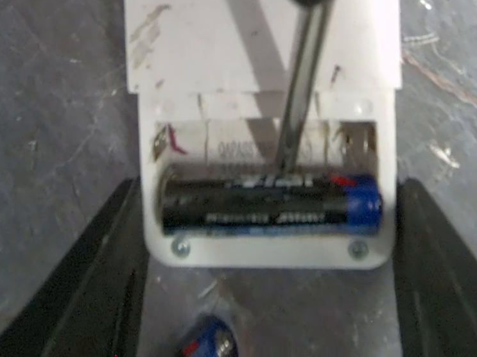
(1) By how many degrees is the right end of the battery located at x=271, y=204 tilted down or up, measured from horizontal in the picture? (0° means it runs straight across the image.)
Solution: Up by 1°.
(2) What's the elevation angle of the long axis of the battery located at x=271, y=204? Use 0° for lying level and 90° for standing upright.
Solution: 1°.
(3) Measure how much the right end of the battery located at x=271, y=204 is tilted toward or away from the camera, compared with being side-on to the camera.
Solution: Toward the camera by 5°.
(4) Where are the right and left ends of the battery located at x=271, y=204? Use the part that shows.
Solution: x=382, y=203 and x=160, y=206
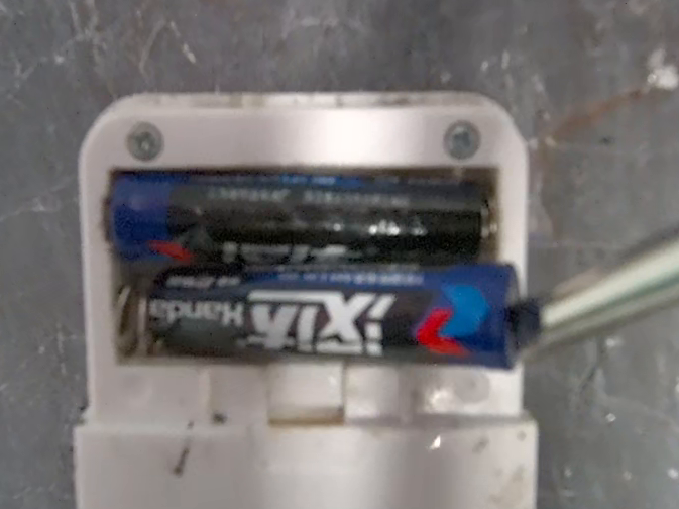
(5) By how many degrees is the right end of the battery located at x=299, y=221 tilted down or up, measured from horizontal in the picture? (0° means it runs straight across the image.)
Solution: Down by 2°.
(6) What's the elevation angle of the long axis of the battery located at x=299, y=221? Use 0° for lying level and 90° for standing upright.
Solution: 20°.
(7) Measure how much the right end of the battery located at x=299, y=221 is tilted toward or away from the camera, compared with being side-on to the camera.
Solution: 0°.
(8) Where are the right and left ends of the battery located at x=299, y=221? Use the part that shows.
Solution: x=490, y=226 and x=107, y=215
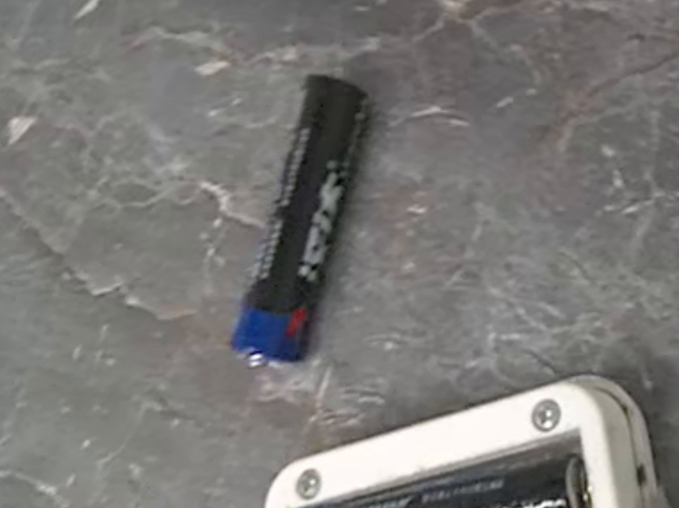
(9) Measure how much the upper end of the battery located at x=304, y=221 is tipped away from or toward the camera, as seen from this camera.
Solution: Away from the camera by 13°.
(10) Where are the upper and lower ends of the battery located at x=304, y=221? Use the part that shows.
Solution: x=344, y=80 and x=263, y=364
